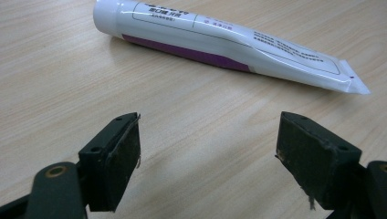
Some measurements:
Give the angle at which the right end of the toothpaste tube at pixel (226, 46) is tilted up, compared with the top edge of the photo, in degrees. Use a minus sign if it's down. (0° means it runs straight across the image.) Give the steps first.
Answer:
Ends: right (374, 84); left (94, 14)
Result: -14
